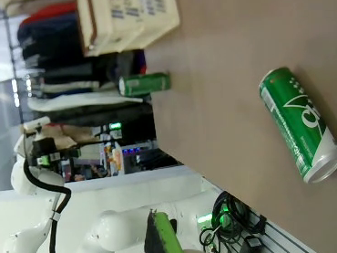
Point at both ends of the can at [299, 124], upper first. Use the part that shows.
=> [269, 72] and [326, 177]
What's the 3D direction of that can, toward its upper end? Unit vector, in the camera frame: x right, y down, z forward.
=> (-0.26, -0.77, 0.58)
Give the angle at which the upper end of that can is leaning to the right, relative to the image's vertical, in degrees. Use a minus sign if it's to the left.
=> -28
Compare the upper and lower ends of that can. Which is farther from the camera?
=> The upper end
